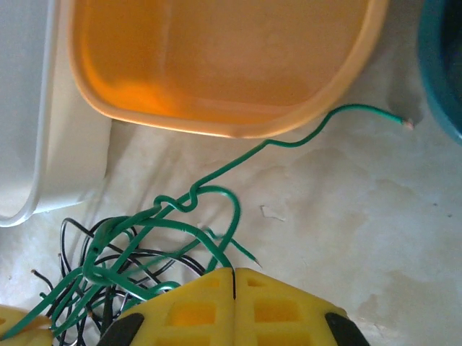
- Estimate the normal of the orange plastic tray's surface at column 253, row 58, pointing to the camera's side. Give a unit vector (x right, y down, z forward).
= x=-0.44, y=0.02, z=-0.90
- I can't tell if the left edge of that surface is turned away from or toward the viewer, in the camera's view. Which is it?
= Away from the viewer.
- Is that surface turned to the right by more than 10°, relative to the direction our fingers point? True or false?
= False.
